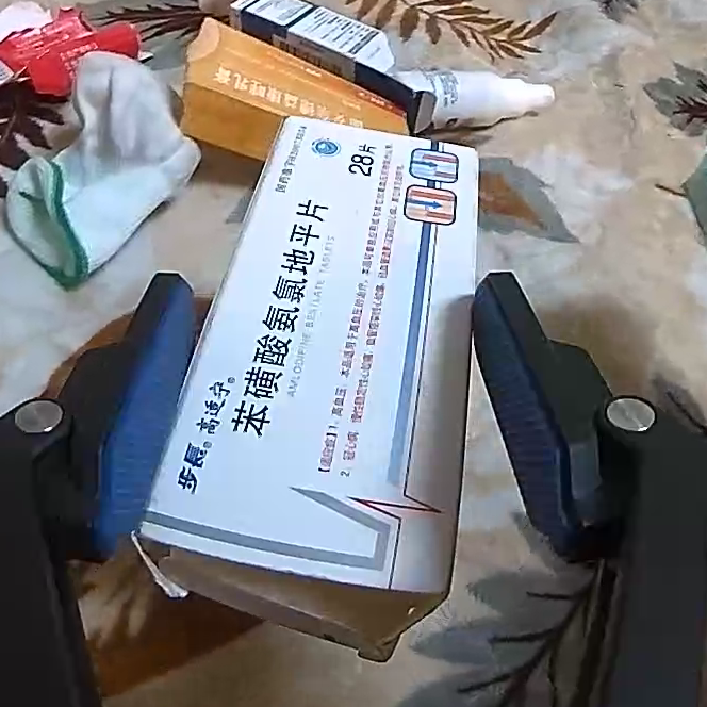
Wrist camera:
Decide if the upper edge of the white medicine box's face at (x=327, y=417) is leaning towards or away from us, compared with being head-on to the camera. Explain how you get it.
Normal (right, down, forward): x=0.07, y=-0.57, z=-0.82
Result: Away from us
